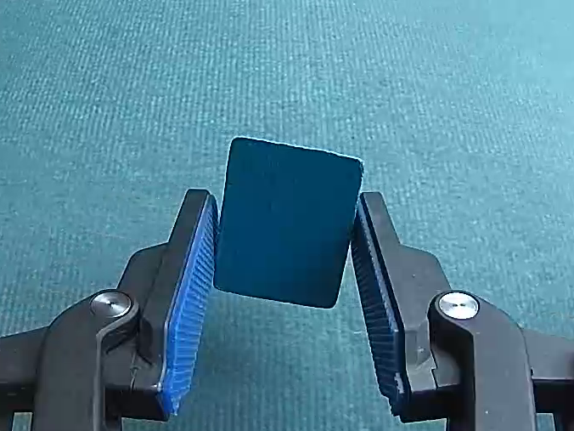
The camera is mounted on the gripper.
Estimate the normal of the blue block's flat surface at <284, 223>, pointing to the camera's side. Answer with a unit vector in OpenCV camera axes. (-0.06, 0.35, -0.93)
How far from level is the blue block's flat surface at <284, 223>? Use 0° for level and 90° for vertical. 47 degrees
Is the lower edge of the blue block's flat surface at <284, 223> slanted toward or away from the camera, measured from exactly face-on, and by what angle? Away from the camera by 21 degrees
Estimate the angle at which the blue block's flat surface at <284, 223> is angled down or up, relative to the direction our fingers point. Up by 11 degrees
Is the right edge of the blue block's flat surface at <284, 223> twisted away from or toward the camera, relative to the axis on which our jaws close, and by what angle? Toward the camera by 5 degrees
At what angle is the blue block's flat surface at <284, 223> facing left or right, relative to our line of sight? Left by 4 degrees
